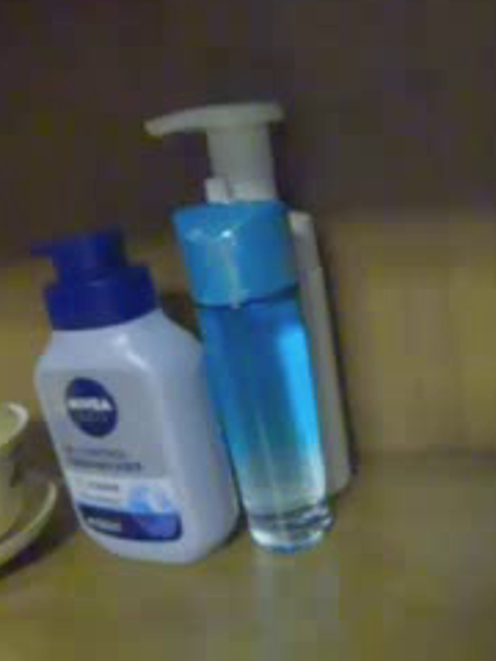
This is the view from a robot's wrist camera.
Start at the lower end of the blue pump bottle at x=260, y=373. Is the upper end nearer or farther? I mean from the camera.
Nearer.
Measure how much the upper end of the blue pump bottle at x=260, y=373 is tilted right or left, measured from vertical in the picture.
Left by 11°.
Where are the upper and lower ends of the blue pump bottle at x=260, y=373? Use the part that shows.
x=227, y=200 and x=296, y=548
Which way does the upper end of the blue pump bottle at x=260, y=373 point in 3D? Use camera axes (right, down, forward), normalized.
[-0.17, -0.93, -0.31]
